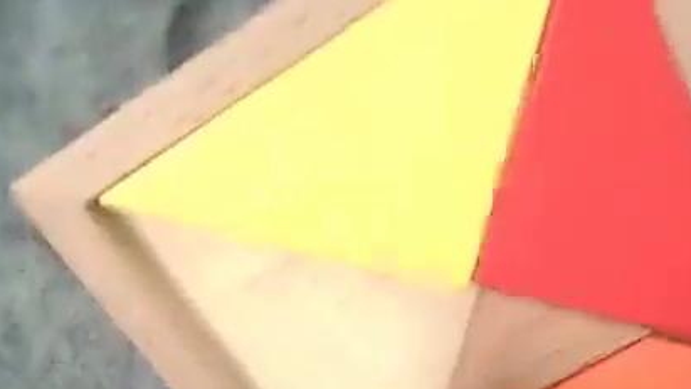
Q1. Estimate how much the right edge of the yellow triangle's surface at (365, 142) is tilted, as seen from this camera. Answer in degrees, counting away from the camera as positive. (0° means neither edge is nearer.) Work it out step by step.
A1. Normal (right, down, forward): (-0.02, 0.16, -0.99)
Result: 0

